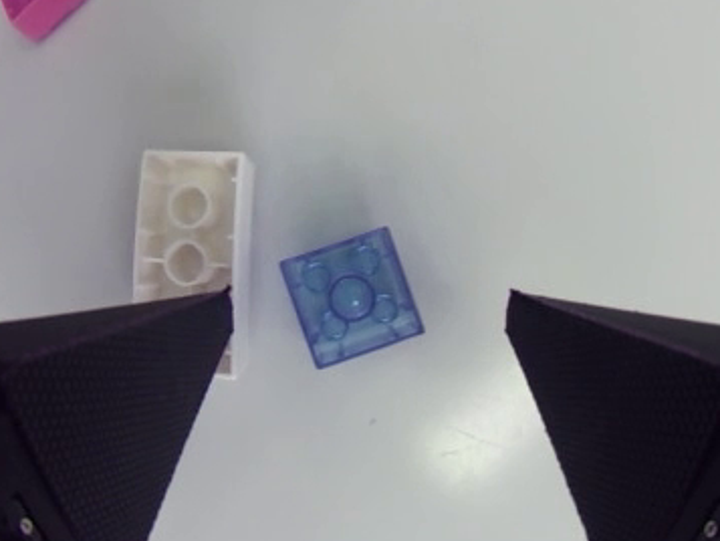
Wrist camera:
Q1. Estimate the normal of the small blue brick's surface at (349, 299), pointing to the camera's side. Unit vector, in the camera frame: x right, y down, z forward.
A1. [0.04, -0.02, -1.00]

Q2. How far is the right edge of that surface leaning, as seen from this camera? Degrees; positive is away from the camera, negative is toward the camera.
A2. 1

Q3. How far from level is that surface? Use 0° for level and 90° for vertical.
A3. 2°.

